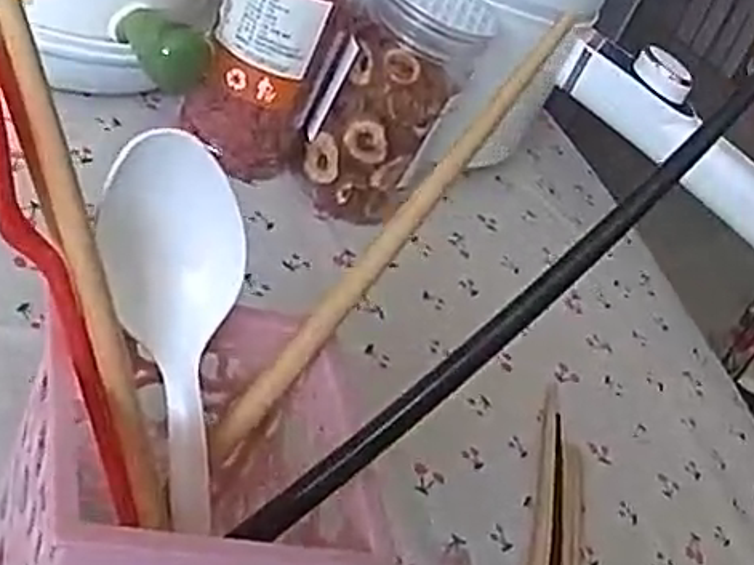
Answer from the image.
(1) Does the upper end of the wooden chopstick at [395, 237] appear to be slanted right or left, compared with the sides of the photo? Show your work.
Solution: Ends: upper [569, 13]; lower [208, 455]
Result: Right.
